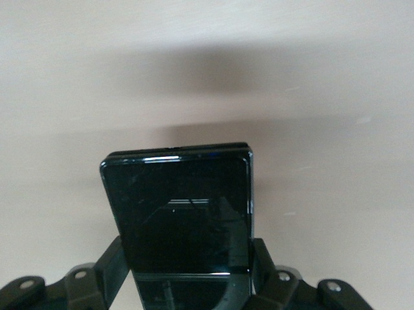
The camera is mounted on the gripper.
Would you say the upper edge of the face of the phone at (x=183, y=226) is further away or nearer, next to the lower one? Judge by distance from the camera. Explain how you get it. Normal (right, down, forward): (-0.05, 0.37, -0.93)
Result: Nearer.
